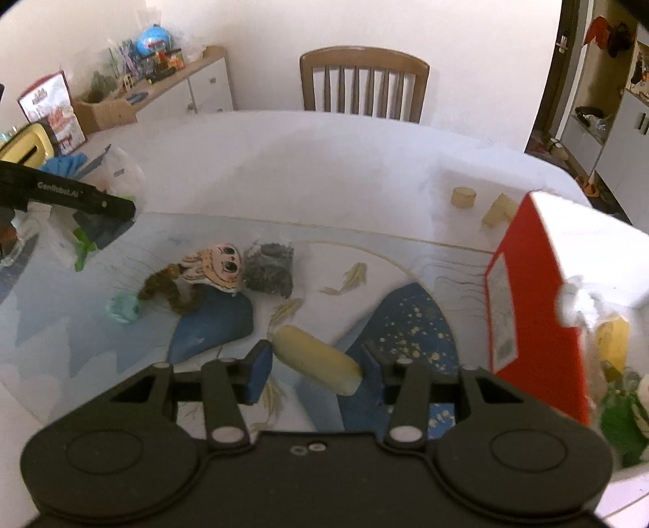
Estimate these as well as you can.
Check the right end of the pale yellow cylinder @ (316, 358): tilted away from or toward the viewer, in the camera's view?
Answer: toward the viewer
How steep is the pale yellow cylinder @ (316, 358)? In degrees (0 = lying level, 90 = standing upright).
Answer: 3 degrees
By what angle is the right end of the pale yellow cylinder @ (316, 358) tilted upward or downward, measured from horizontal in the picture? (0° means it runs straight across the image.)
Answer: 32 degrees downward
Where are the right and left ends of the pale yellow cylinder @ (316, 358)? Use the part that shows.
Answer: (360, 385) and (273, 330)
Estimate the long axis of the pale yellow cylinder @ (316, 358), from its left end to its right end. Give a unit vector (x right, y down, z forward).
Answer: (0.84, 0.45, -0.31)
